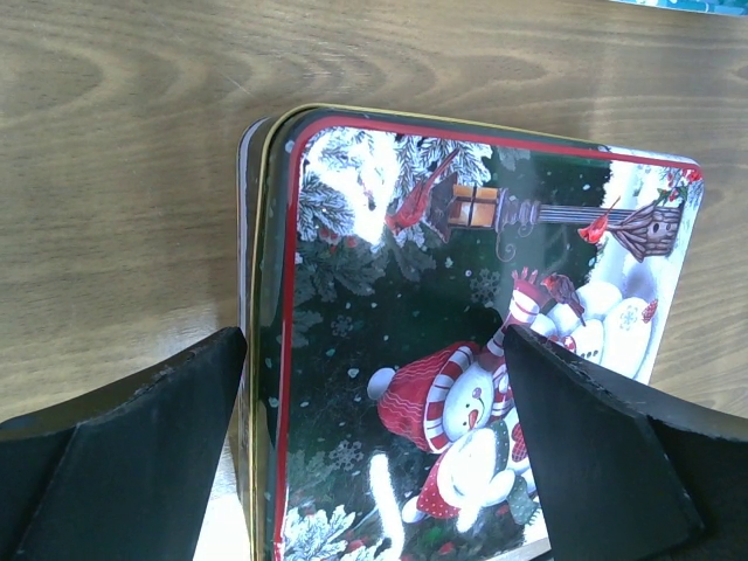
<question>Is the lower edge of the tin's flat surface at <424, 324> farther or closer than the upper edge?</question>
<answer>farther</answer>
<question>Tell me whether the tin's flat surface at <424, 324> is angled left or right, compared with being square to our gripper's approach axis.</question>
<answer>right</answer>
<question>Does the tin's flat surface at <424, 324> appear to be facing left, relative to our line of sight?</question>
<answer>nope</answer>
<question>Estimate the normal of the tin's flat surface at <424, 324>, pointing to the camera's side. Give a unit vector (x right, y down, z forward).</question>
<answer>x=0.39, y=0.27, z=-0.88</answer>
